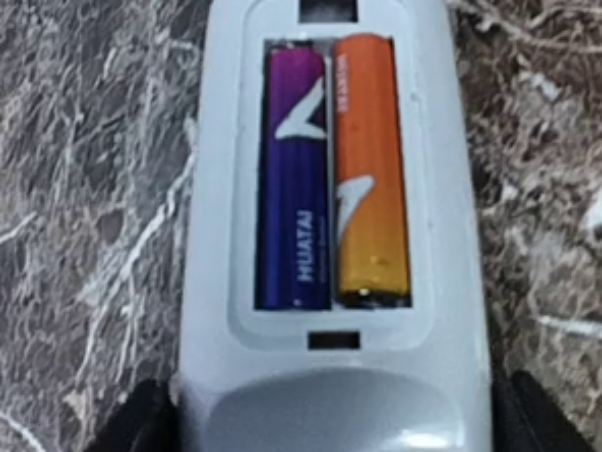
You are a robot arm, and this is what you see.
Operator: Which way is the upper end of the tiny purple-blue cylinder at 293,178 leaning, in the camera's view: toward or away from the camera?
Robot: Away.
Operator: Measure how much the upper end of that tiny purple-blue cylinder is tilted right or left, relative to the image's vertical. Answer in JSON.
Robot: {"direction": "right", "degrees": 2}
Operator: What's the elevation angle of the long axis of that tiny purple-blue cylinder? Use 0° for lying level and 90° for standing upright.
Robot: 12 degrees.
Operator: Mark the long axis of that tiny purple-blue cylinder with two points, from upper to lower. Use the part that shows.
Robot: 298,47 and 290,309
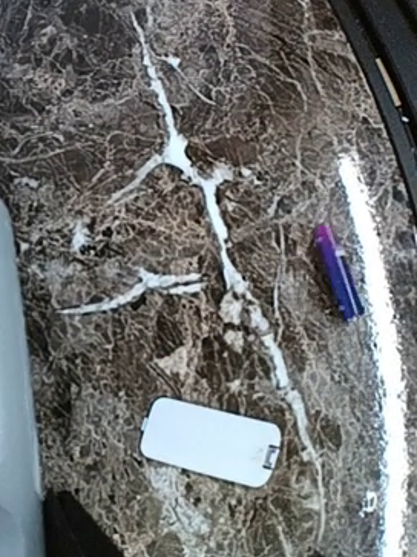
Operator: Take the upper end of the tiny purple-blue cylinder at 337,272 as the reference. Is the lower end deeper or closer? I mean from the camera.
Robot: Closer.
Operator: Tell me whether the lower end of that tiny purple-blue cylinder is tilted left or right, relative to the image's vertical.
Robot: Right.
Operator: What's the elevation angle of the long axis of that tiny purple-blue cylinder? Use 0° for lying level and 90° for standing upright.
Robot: 2 degrees.
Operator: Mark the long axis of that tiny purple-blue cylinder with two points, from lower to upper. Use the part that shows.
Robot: 354,318 and 318,226
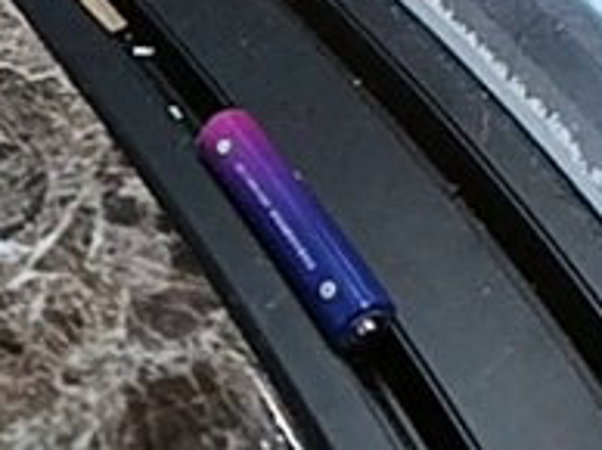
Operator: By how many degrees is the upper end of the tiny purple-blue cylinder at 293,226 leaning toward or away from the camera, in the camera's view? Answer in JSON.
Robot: {"direction": "away", "degrees": 34}
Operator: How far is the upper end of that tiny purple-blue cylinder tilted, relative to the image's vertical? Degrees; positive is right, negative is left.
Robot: -37
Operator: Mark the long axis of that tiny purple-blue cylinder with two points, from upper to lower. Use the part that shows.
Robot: 211,119 and 371,336
